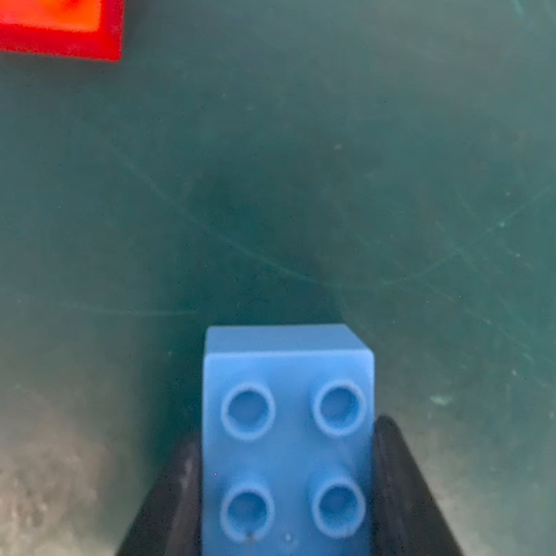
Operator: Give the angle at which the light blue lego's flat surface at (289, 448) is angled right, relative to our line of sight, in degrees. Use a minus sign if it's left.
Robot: 6
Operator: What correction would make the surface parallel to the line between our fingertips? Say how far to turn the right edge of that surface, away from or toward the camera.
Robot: Turn it toward the camera by 4°.
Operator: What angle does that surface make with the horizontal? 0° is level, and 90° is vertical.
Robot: 7°.
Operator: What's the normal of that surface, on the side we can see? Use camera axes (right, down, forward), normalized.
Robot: [0.08, 0.06, -1.00]
